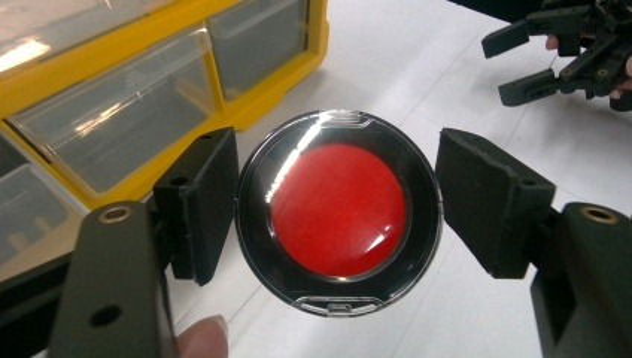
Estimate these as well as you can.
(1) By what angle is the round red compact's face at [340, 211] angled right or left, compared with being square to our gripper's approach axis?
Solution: right by 1 deg
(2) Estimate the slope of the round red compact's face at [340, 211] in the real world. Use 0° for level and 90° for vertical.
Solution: 22 deg
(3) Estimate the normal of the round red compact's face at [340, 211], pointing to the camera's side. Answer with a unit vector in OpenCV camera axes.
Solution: (0.01, -0.23, -0.97)
